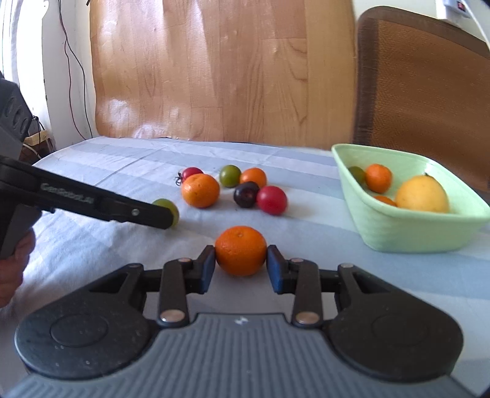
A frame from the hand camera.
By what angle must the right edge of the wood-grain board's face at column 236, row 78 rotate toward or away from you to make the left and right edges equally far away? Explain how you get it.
Normal (right, down, forward): (-0.38, 0.48, -0.79)
Result: turn it 24 degrees away from me
